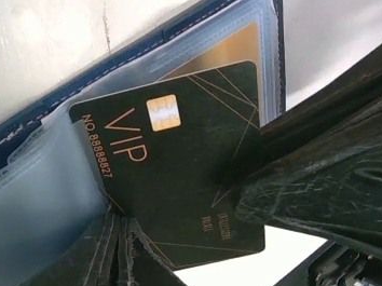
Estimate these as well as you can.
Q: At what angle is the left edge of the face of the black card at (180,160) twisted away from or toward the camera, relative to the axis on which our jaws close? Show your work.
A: Normal (right, down, forward): x=0.21, y=0.48, z=-0.85
Line between the fingertips: x=0.99, y=0.01, z=0.13
Result: toward by 6°
